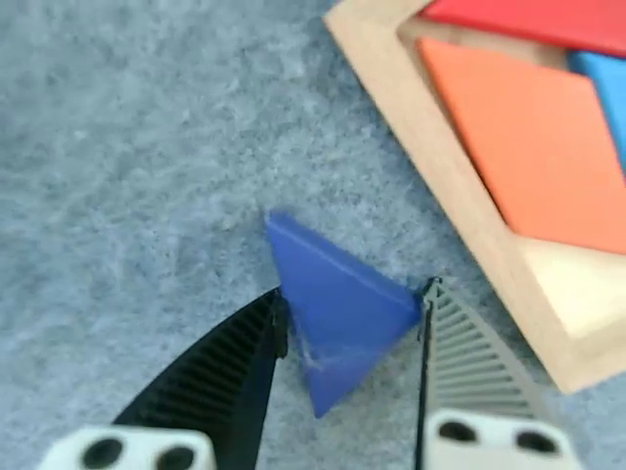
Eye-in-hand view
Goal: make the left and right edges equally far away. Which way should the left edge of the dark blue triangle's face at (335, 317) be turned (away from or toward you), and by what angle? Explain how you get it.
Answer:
Normal (right, down, forward): (-0.06, 0.45, -0.89)
Result: Turn it toward me by 1 degree.
